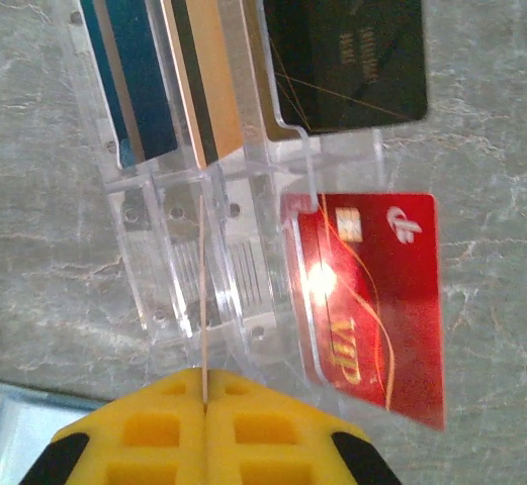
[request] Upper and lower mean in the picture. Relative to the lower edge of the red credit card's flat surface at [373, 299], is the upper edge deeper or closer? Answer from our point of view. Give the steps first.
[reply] Normal (right, down, forward): (-0.63, 0.35, -0.69)
Result: Closer
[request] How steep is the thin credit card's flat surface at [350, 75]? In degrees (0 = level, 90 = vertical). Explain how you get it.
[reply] Normal (right, down, forward): (-0.64, 0.34, -0.69)
Up: (0.23, 0.28, -0.93)
Result: 54 degrees
